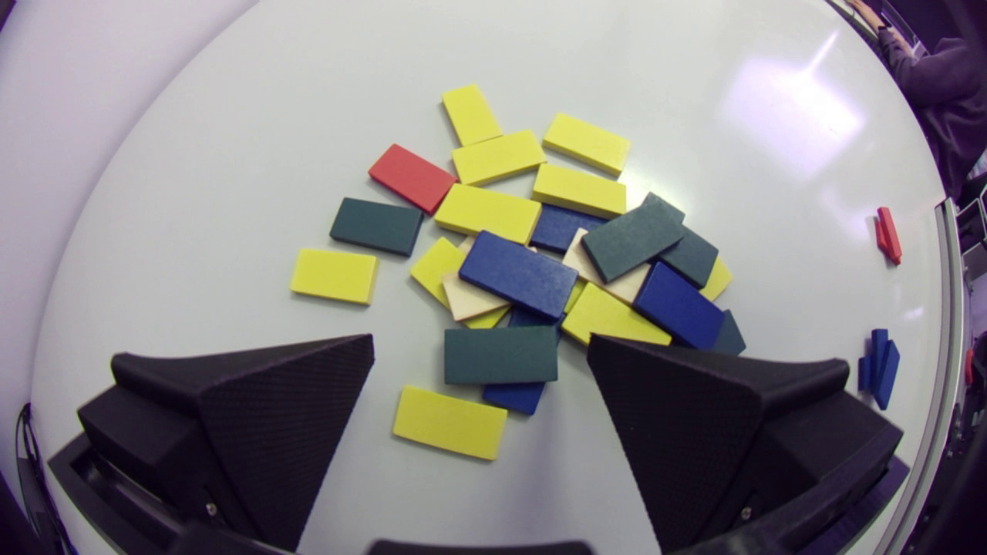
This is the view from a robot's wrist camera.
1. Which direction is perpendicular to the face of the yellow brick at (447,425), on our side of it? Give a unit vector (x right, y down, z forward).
[-0.03, -0.25, -0.97]
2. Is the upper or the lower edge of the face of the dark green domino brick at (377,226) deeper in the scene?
The upper edge.
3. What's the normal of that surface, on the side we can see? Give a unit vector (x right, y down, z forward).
[-0.03, -0.27, -0.96]
